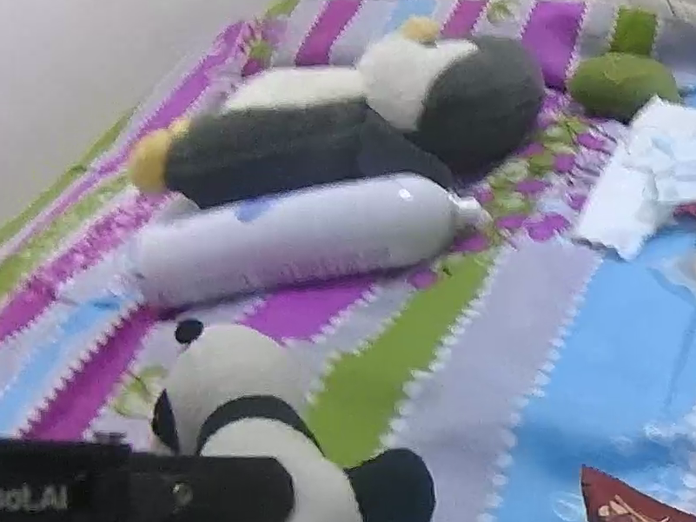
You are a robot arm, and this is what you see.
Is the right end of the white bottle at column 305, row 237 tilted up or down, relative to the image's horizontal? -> Up
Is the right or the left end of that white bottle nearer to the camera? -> Right
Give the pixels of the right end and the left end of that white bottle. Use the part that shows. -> column 485, row 210 and column 130, row 277
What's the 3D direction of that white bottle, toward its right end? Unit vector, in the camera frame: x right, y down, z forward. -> (0.98, -0.14, -0.11)
